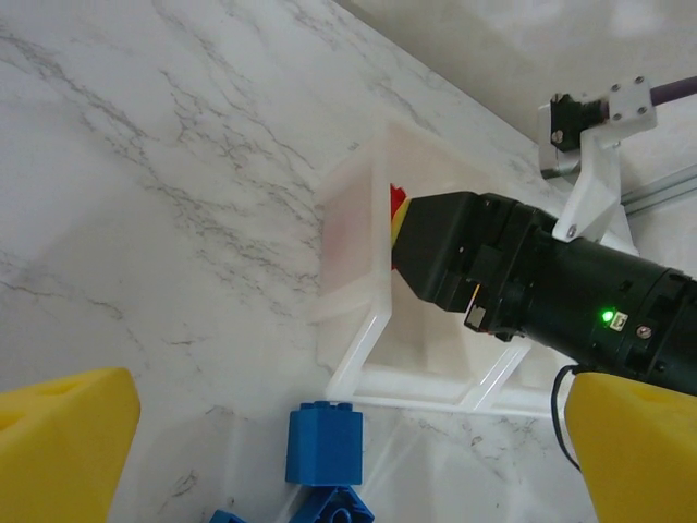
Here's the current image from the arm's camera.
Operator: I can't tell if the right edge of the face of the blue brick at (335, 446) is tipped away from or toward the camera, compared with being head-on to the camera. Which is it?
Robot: Away.
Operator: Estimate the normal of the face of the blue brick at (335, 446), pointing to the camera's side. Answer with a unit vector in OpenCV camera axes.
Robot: [0.57, -0.33, -0.75]
